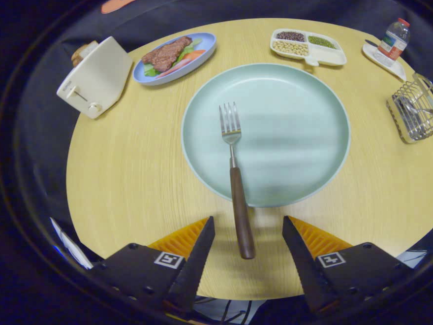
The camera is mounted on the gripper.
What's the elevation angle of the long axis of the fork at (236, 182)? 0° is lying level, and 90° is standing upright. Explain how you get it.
Ends: upper (228, 103); lower (249, 258)
Axis, lower to upper (right, down, forward): (-0.02, -0.85, 0.53)
Up: (-0.29, -0.20, -0.94)
Result: 19°
